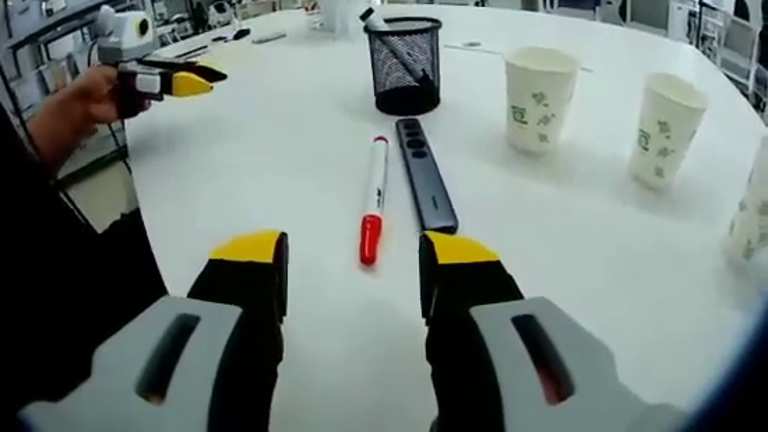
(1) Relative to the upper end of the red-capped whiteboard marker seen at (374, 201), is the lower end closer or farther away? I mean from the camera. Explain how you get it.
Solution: Ends: lower (366, 265); upper (381, 136)
Axis, upper to lower (right, down, forward): x=-0.05, y=0.74, z=-0.67
Result: Closer
